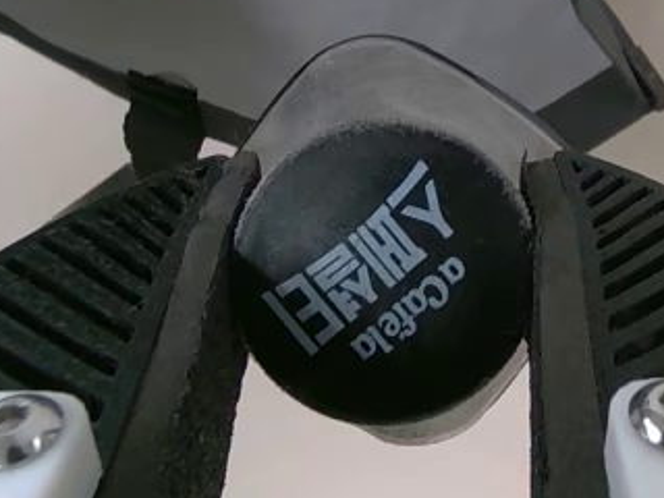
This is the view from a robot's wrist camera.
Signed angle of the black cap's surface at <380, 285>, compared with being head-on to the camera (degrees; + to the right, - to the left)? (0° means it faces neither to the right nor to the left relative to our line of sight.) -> -5
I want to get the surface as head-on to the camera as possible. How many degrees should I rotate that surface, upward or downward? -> turn it 16° up
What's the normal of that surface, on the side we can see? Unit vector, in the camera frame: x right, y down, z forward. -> (-0.15, 0.23, -0.96)
